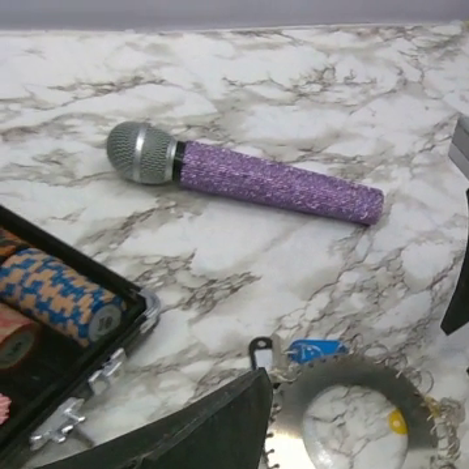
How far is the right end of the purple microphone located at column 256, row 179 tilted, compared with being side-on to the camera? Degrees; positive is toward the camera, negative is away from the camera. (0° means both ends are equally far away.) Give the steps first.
Ends: right column 382, row 210; left column 107, row 143
Axis, left to right (right, down, forward): (0.98, 0.18, 0.08)
Result: -6
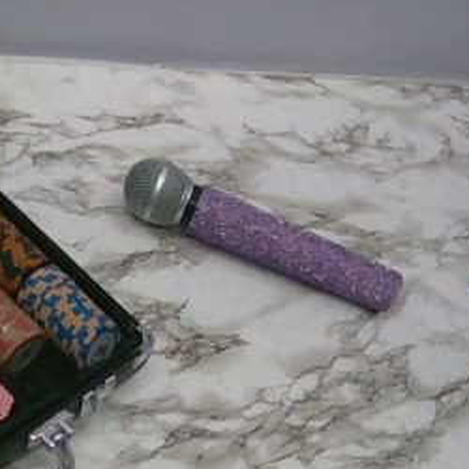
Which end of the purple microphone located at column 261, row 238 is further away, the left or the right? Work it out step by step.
Ends: left column 125, row 182; right column 396, row 295
Axis, right to left (right, down, forward): (-0.92, -0.37, -0.13)
Result: right
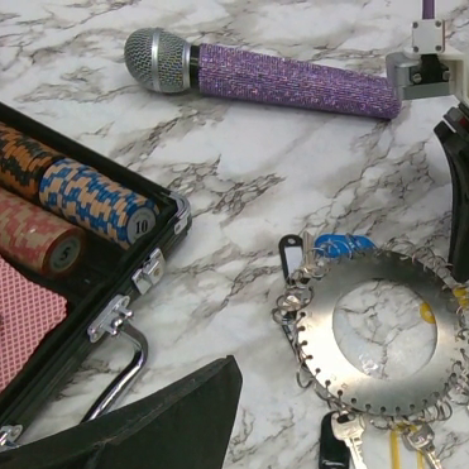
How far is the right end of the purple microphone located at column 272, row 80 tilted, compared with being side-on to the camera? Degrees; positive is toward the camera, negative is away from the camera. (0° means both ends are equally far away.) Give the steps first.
Ends: right column 401, row 102; left column 124, row 56
Axis, left to right (right, down, forward): (1.00, 0.05, 0.01)
Result: -4
